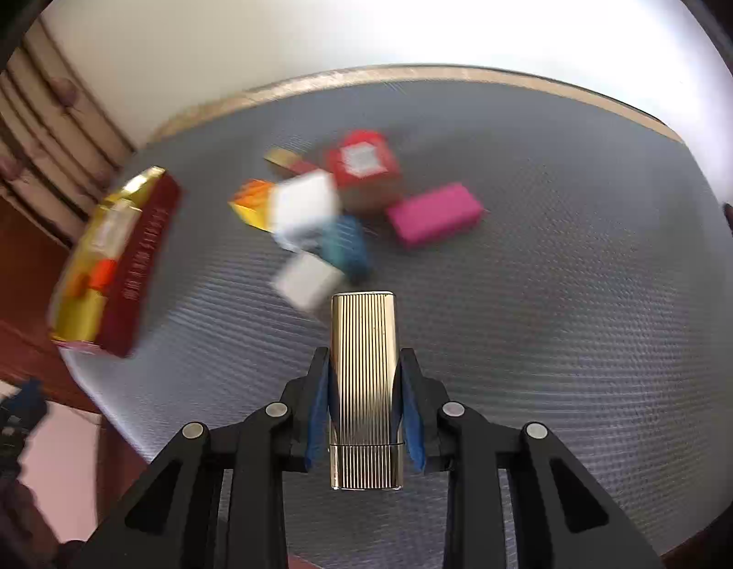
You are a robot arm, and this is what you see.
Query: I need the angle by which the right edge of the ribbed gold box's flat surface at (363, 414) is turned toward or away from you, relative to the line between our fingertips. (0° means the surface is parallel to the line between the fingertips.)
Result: 3 degrees toward
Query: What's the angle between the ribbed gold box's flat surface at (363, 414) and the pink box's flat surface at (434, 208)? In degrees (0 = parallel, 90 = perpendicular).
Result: 9 degrees
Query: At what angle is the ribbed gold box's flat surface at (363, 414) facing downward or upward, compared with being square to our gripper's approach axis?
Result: 38 degrees up
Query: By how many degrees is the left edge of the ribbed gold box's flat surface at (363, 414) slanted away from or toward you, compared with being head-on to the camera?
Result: 3 degrees away
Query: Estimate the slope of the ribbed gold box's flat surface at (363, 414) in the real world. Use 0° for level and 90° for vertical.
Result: 10 degrees
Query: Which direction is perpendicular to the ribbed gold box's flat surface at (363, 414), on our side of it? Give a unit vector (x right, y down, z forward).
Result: [-0.04, -0.39, -0.92]
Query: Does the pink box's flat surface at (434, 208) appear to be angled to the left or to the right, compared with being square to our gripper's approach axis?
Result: Left
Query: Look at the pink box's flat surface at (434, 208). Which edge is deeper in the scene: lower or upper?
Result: Upper
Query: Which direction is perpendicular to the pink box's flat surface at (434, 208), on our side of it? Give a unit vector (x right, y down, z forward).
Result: [-0.20, -0.35, -0.92]
